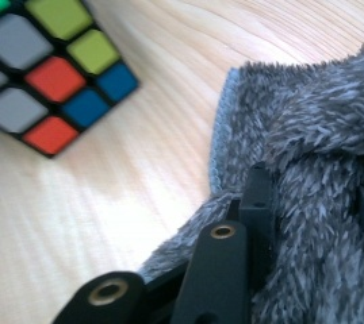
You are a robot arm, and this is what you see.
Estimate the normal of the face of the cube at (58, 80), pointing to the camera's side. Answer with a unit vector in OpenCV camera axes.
[0.55, 0.45, -0.70]
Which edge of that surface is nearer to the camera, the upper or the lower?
The upper edge
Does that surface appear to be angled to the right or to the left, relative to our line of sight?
To the right
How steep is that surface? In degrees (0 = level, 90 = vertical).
79 degrees
